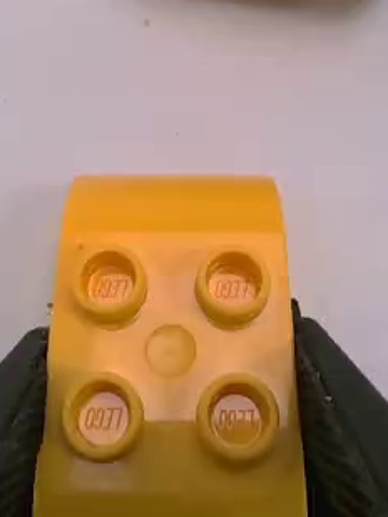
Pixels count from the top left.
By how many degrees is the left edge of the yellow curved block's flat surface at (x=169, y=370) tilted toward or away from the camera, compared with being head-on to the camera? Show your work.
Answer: Normal (right, down, forward): x=-0.01, y=-0.24, z=-0.97
Result: Away from the camera by 3 degrees.
